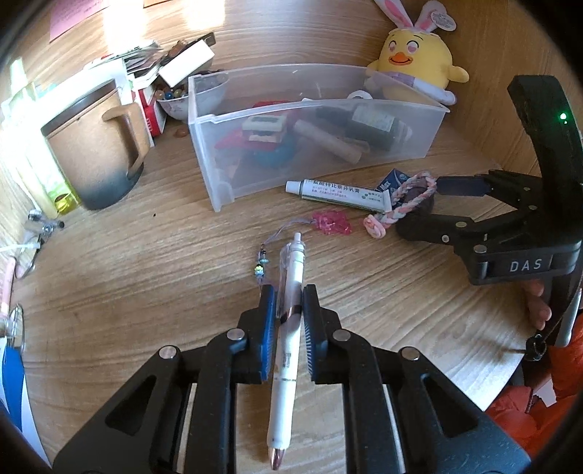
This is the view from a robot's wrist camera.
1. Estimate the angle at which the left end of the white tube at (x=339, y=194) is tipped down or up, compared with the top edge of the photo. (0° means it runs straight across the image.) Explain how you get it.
Ends: left (x=285, y=186); right (x=392, y=205)
Result: 10° up
